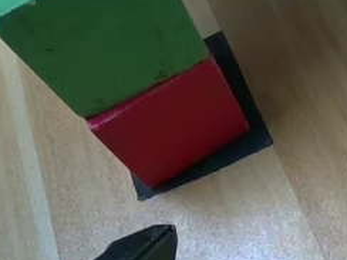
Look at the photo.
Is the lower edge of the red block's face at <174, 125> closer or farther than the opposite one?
Farther.
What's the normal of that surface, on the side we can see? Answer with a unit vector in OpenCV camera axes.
(0.36, 0.67, -0.65)
